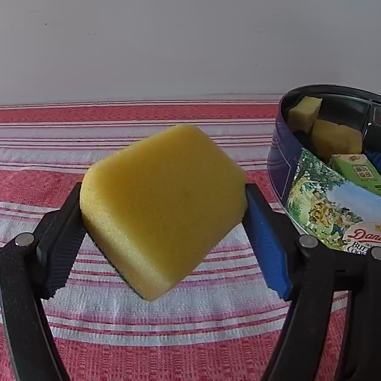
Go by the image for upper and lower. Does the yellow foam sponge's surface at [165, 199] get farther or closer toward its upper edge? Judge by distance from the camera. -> farther
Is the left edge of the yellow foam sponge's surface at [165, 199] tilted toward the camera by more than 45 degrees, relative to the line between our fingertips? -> no
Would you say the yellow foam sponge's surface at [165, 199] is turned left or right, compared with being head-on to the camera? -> right
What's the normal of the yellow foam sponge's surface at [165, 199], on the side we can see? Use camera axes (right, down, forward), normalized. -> [0.47, -0.43, -0.77]
